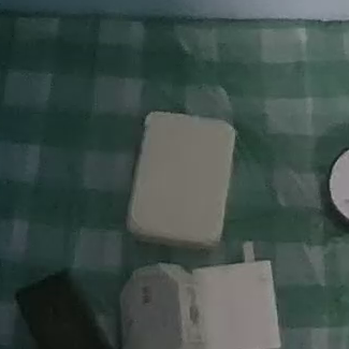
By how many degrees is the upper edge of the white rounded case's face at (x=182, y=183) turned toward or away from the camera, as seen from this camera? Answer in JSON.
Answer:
{"direction": "away", "degrees": 17}
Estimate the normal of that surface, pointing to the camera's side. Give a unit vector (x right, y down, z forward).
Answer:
x=0.00, y=-0.31, z=-0.95
